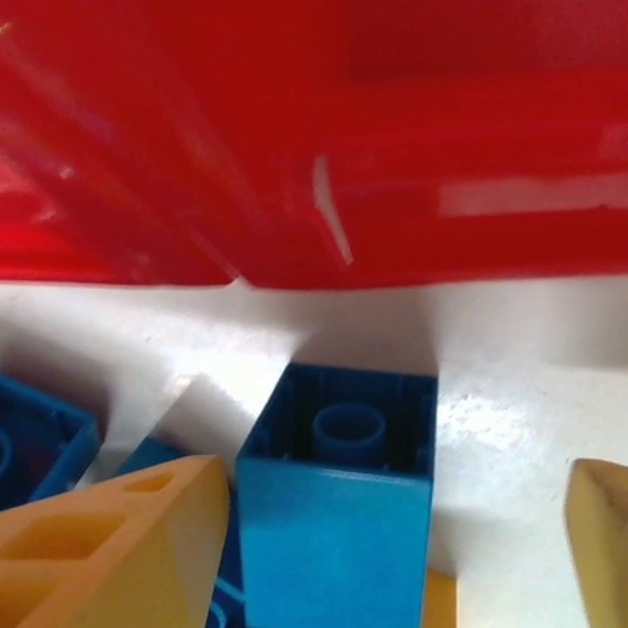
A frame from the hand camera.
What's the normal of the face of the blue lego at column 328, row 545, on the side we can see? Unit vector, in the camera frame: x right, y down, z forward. [-0.22, 0.37, -0.90]
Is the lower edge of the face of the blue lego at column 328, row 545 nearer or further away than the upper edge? further away
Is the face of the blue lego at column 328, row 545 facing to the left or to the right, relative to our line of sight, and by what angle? left by 14°
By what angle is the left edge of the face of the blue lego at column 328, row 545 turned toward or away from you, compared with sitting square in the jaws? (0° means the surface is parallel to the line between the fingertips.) away by 5°
